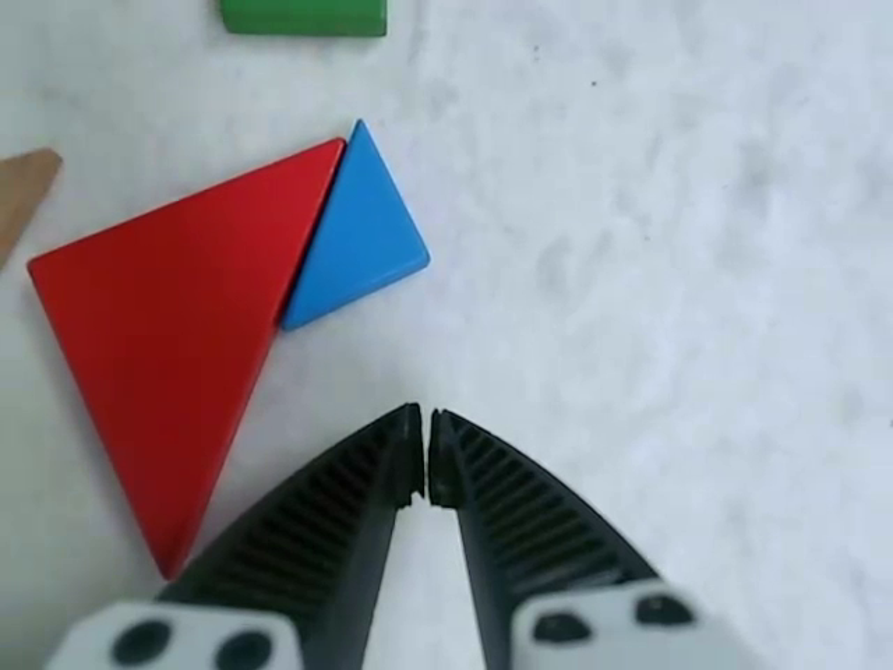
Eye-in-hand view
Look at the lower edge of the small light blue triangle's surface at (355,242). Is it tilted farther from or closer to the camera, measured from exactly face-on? closer to the camera
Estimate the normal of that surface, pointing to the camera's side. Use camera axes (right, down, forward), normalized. [0.10, -0.11, -0.99]
